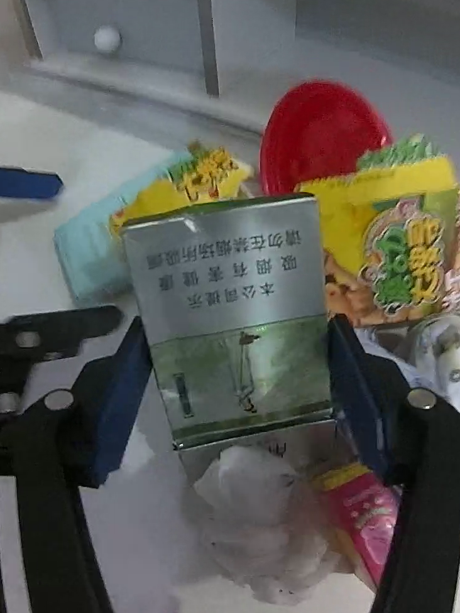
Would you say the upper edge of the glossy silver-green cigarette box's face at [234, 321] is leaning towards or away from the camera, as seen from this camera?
towards

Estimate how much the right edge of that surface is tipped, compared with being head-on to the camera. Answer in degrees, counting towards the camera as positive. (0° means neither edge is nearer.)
-7

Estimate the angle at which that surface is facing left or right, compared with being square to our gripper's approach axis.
right by 7°

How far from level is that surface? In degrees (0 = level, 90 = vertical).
44°

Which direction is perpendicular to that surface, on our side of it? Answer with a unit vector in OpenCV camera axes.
x=0.10, y=0.28, z=-0.96

